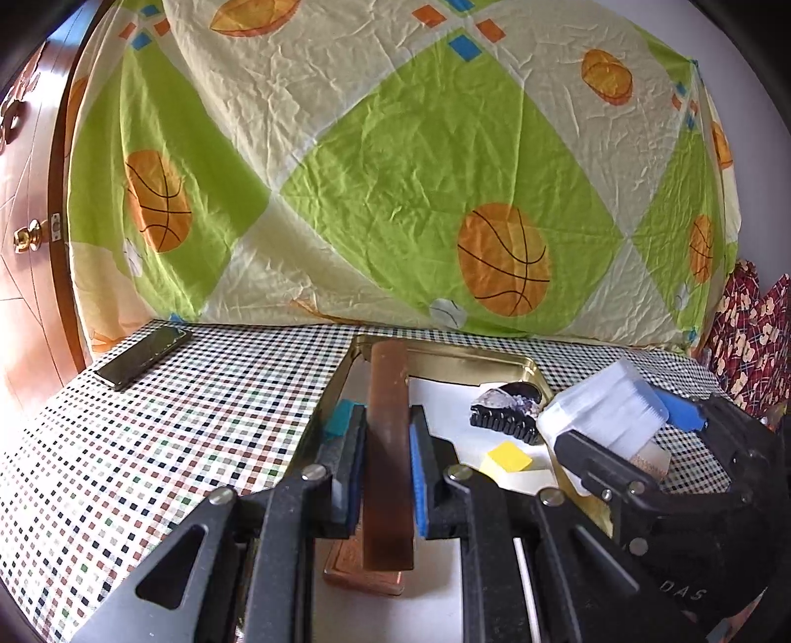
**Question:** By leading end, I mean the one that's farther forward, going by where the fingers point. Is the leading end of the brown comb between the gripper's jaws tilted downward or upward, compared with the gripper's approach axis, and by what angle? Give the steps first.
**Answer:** Ends: upper (390, 340); lower (386, 572)
Axis, lower to upper (right, down, forward): (0.00, -0.69, 0.73)
Fingers: (-0.04, -0.21, 0.98)
Result: up by 31°

